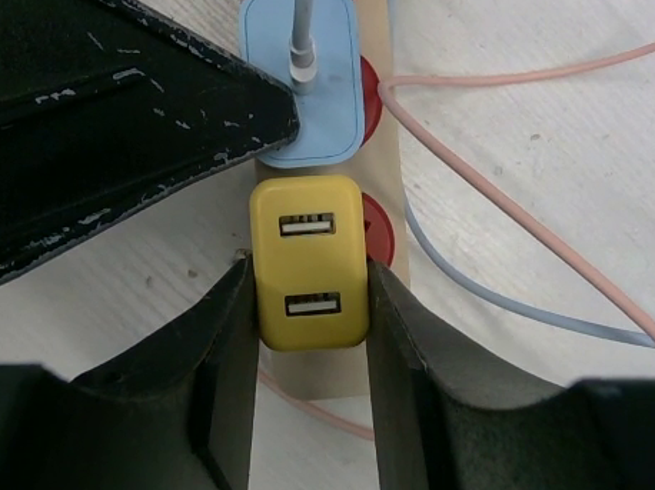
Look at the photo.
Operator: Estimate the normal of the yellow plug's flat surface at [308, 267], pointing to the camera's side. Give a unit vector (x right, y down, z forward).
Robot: (0.06, 0.13, -0.99)
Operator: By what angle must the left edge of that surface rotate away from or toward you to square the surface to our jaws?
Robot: turn it 2 degrees away from me
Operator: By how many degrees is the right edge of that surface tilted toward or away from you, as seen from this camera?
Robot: 1 degree away from me
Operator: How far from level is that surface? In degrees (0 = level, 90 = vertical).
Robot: 3 degrees
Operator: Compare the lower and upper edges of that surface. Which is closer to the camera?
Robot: the upper edge
